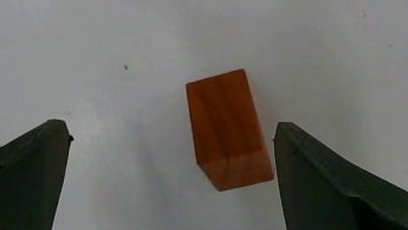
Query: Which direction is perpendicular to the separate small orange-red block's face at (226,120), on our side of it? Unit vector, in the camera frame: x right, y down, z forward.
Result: [-0.22, -0.41, -0.89]
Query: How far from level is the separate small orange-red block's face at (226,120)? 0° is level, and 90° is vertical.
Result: 44°.
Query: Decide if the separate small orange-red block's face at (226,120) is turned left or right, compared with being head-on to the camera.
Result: Left.
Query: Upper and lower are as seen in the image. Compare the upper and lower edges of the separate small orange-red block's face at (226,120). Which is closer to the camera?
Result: Lower.
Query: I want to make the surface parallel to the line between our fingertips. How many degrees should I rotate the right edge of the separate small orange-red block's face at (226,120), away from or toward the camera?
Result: Turn it away from the camera by 14°.
